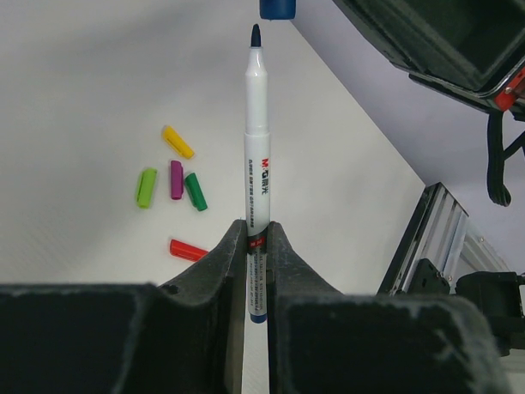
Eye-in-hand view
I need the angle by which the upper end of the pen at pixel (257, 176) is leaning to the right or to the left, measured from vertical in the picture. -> 0 degrees.
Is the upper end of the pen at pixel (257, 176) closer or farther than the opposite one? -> Closer.
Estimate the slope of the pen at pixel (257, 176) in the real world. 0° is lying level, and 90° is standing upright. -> 42 degrees.
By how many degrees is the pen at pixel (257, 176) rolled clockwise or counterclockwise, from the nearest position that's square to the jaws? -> CW by 2 degrees.
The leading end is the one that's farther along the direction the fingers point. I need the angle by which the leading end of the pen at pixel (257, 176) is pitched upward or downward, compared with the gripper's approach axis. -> Up by 66 degrees.
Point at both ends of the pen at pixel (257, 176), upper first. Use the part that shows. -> (257, 24) and (257, 323)
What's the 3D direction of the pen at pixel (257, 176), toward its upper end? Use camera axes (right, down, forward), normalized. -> x=0.01, y=-0.89, z=-0.45
